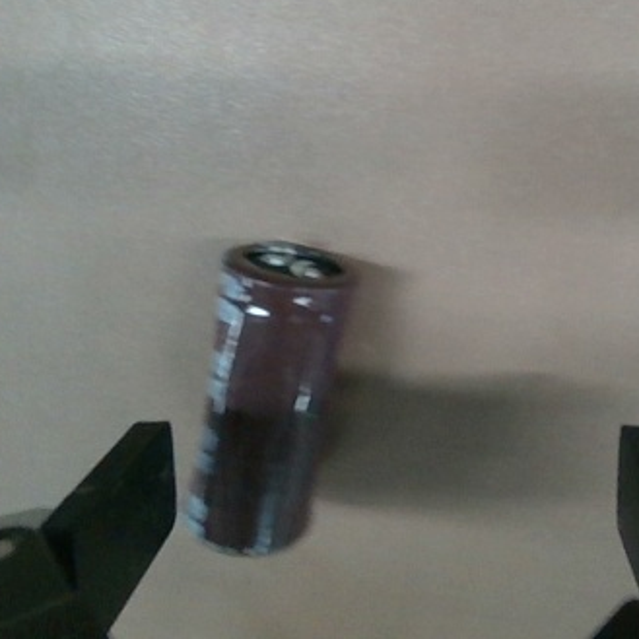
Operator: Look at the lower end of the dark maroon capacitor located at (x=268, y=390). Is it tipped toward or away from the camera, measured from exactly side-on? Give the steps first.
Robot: Ends: lower (x=241, y=554); upper (x=292, y=243)
Axis, upper to lower (right, down, forward): [-0.15, 0.94, 0.30]
Result: away from the camera
